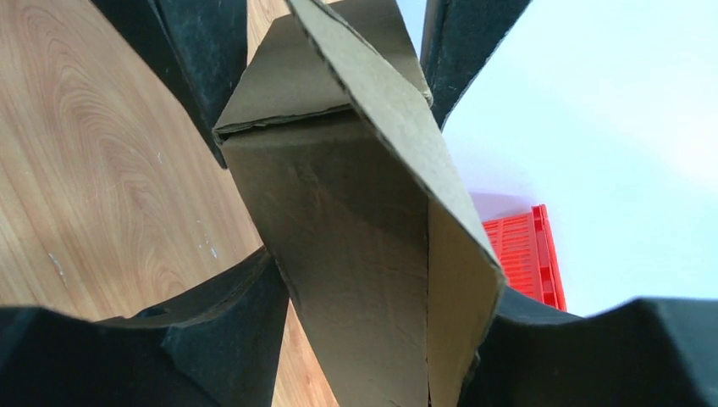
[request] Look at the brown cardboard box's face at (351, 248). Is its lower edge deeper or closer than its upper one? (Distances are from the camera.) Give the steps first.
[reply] Normal (right, down, forward): x=-0.24, y=0.56, z=-0.79
Result: Deeper
